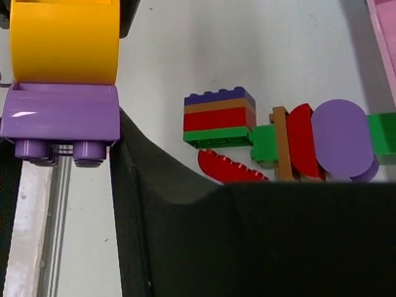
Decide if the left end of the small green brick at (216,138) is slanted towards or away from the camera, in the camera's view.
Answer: away from the camera
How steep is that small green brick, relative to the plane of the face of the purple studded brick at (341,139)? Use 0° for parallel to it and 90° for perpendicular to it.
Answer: 4 deg
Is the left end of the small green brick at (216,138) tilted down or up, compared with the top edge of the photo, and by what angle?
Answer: down by 4 deg
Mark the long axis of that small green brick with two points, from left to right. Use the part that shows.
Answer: (183,140) and (250,136)
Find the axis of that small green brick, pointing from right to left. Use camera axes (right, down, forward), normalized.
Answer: [-0.94, 0.08, 0.33]
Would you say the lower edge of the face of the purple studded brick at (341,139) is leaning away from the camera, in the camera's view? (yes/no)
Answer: no
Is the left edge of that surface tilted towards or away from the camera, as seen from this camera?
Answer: away from the camera
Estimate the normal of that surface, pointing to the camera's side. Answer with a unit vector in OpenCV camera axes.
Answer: [-0.41, -0.26, -0.87]
